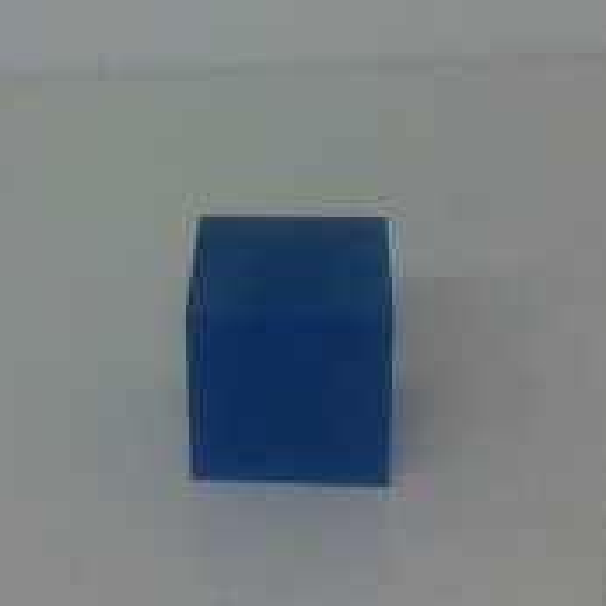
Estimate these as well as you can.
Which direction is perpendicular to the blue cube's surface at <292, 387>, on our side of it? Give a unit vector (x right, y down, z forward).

[-0.03, 0.58, -0.82]

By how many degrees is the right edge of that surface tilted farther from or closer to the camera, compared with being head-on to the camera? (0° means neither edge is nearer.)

3 degrees closer

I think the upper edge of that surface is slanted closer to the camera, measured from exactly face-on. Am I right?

Yes

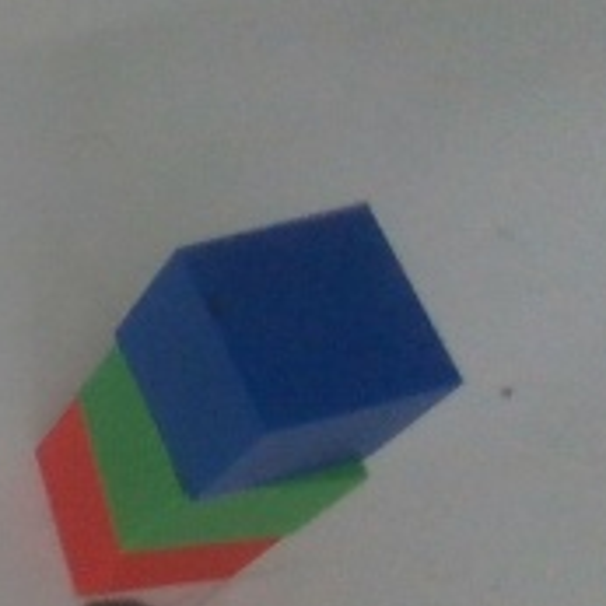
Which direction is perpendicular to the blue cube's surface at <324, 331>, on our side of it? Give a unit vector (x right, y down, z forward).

[0.32, -0.44, -0.84]

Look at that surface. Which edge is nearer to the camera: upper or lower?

Lower

